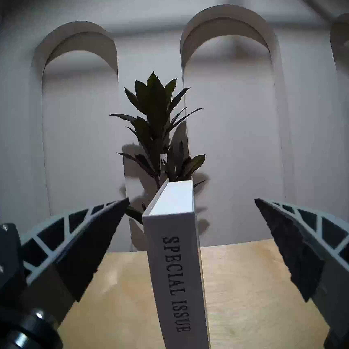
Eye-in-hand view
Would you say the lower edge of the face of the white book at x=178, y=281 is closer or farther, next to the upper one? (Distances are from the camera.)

Farther

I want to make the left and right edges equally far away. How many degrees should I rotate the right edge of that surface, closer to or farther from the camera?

Turn it 6° farther from the camera

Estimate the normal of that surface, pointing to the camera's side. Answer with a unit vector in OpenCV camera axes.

(-0.12, 0.14, -0.98)

